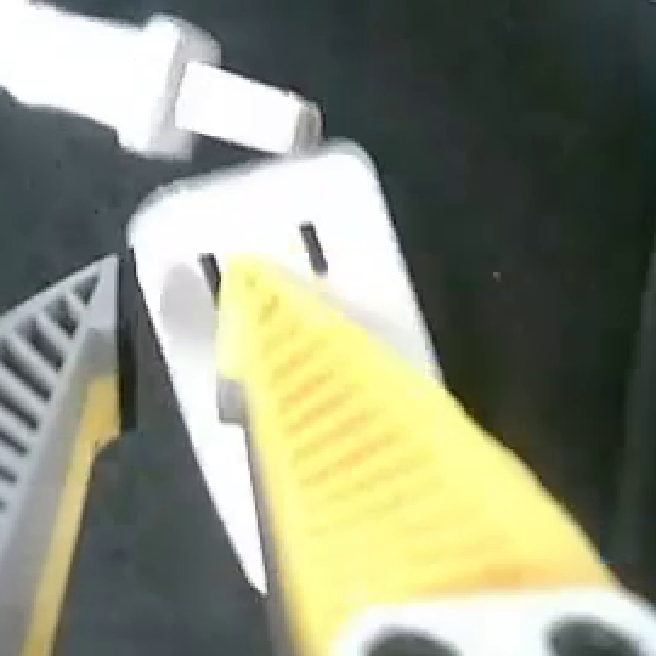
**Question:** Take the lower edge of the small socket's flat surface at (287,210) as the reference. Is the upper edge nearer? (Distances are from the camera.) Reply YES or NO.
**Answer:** YES

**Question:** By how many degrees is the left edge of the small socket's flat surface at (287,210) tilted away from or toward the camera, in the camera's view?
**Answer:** 2 deg away

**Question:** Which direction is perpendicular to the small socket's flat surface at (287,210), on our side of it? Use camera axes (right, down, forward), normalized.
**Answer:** [-0.01, 0.27, -0.96]

